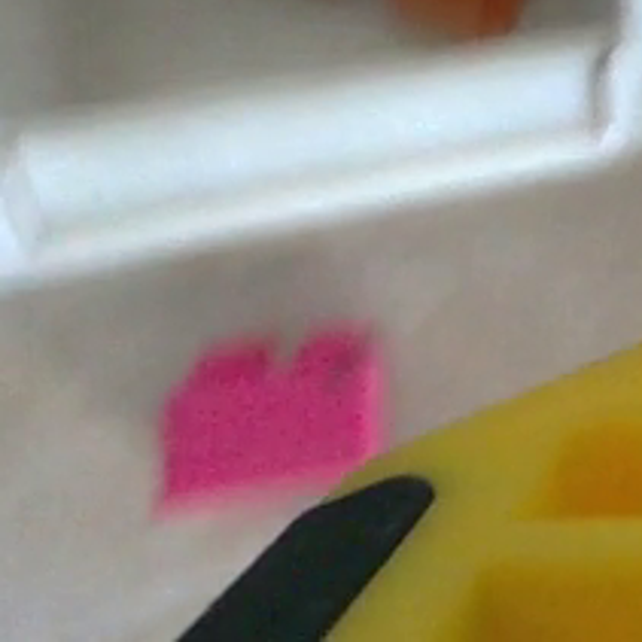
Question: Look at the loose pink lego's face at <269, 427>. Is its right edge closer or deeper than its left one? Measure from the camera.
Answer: Closer.

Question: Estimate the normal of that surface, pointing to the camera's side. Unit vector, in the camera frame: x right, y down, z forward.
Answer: [-0.14, -0.01, -0.99]

